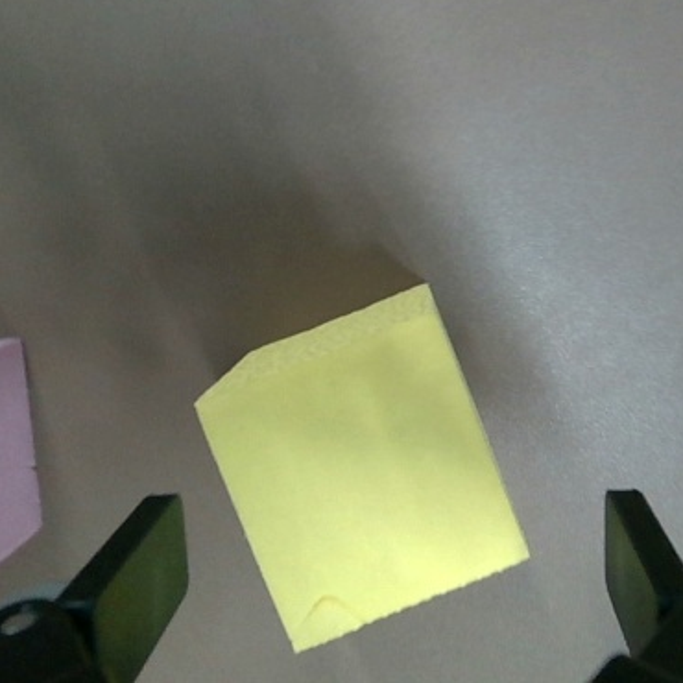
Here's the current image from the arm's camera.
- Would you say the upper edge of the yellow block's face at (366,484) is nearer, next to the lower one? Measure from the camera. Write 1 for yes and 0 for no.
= 1
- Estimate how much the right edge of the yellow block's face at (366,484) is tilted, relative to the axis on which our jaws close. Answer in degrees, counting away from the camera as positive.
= 2
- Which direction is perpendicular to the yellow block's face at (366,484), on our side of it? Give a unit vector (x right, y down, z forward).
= (-0.10, 0.16, -0.98)
